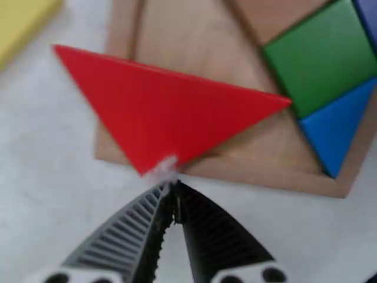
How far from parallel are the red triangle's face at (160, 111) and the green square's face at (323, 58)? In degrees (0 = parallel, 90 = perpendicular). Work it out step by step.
Normal (right, down, forward): [-0.09, 0.35, -0.93]
Other normal: [-0.04, 0.31, -0.95]
Result: 4 degrees

